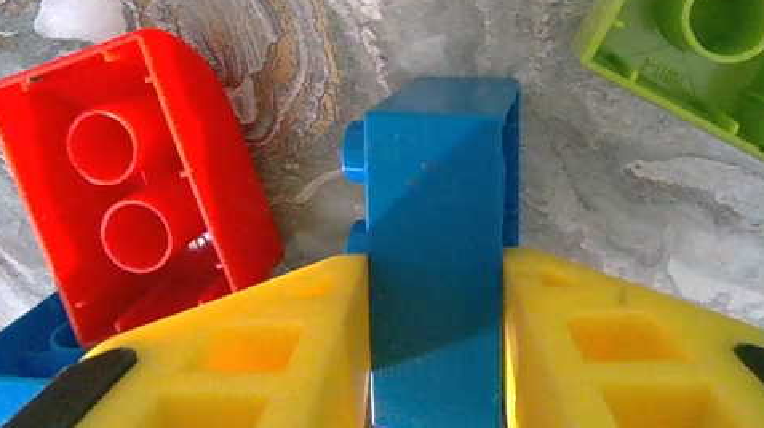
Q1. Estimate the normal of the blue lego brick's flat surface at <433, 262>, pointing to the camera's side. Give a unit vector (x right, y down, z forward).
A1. [-0.22, 0.37, -0.90]

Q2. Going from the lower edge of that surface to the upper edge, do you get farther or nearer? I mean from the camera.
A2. nearer

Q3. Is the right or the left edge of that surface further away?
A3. the left edge

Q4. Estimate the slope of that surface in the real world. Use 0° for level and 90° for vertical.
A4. 2°

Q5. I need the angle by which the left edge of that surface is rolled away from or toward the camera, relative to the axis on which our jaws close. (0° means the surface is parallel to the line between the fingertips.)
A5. 8° away from the camera

